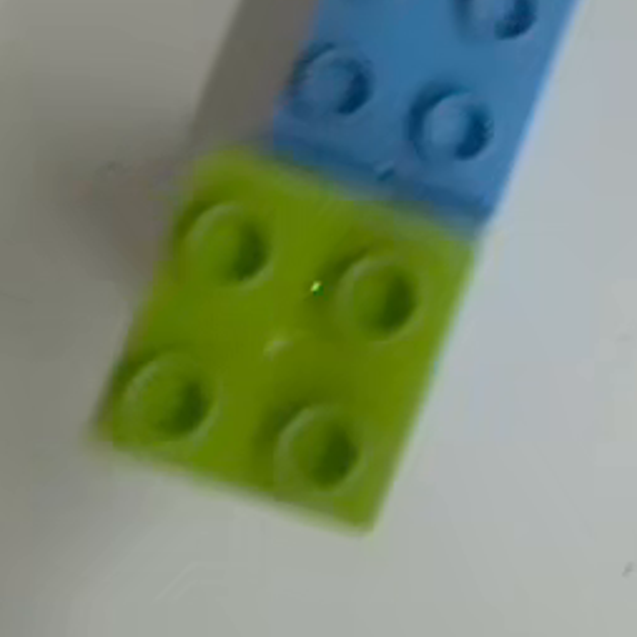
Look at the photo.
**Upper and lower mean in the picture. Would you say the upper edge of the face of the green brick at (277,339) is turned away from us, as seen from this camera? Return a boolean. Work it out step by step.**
Normal (right, down, forward): x=-0.09, y=0.16, z=-0.98
Result: false

